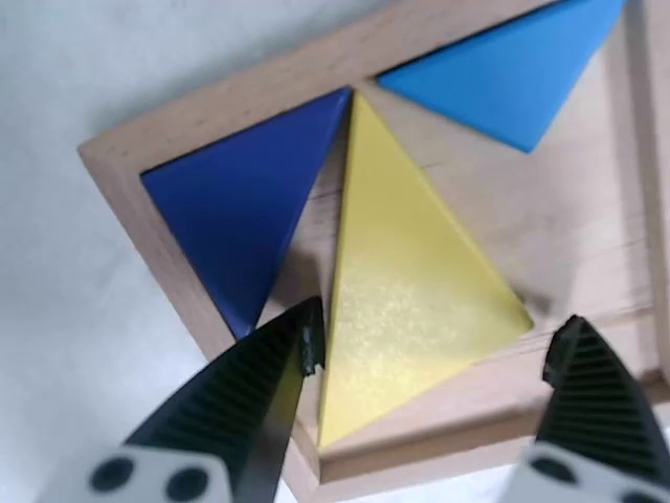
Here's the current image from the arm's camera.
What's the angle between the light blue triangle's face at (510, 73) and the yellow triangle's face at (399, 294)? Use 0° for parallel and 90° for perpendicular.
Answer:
3°
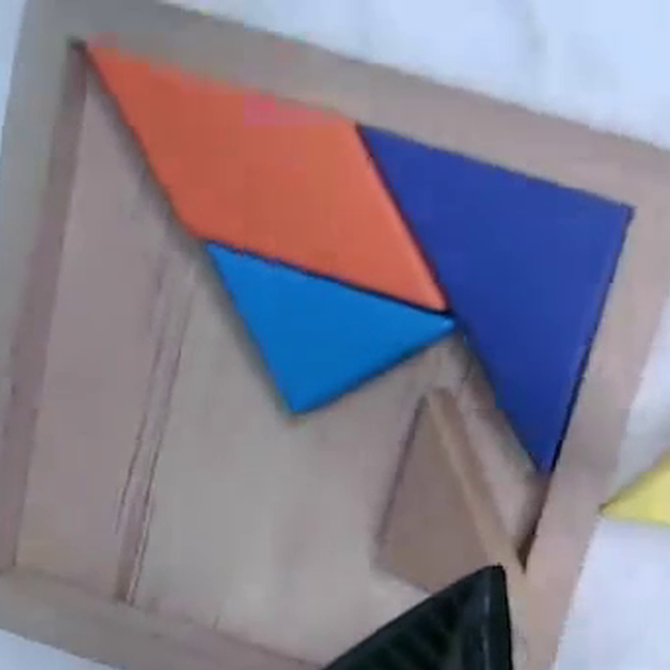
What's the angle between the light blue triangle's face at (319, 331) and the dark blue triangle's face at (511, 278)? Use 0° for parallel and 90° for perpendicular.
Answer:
1°
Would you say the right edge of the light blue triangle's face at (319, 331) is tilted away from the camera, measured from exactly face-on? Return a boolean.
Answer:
False
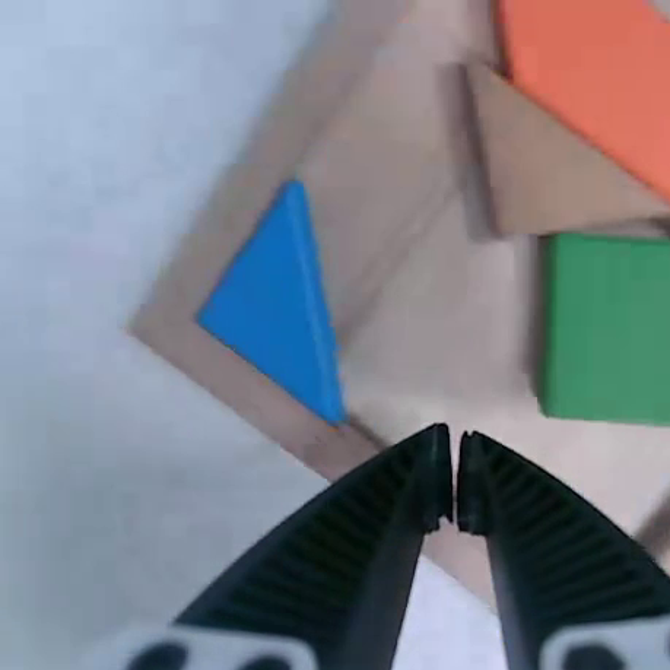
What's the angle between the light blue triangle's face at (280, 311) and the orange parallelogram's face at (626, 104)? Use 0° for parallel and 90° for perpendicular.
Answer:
2°
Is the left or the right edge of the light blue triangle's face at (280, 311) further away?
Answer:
Left
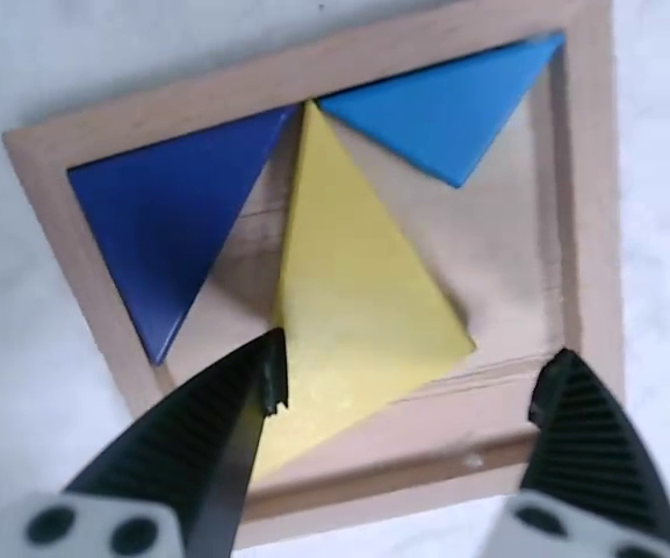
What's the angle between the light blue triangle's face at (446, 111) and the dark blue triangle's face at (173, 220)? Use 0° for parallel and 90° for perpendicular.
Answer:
4°
